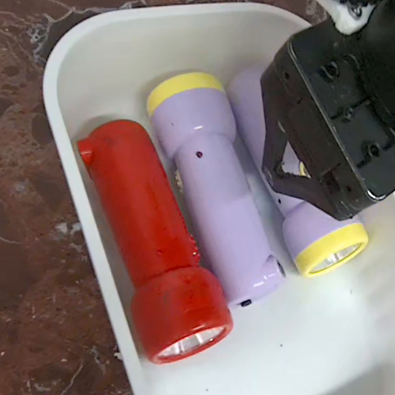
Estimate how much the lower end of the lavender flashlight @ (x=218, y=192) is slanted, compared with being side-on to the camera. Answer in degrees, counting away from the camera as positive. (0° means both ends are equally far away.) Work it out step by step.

Ends: lower (x=257, y=300); upper (x=175, y=76)
Axis, upper to lower (right, down, forward): x=0.33, y=0.90, z=-0.30
Result: -18

